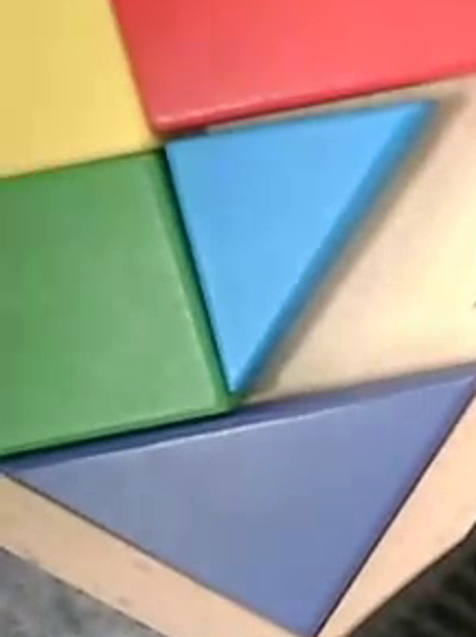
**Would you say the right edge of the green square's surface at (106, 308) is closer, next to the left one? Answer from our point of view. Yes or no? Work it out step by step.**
Normal (right, down, forward): x=-0.36, y=0.18, z=-0.91
Result: yes

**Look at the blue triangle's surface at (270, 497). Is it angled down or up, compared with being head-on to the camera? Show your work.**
Normal (right, down, forward): x=-0.37, y=0.18, z=-0.91
Result: down

